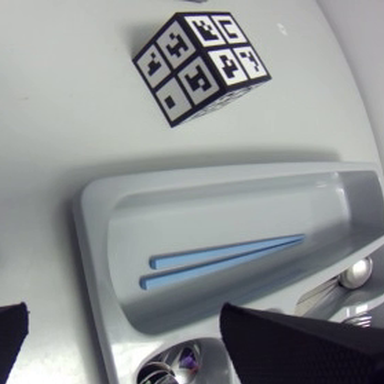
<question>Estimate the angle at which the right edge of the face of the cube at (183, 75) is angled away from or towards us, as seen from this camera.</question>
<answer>towards us by 41°</answer>
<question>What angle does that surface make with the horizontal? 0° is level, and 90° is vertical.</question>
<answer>89°</answer>
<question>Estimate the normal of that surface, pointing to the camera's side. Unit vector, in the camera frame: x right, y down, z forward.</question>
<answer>x=-0.65, y=0.42, z=-0.64</answer>
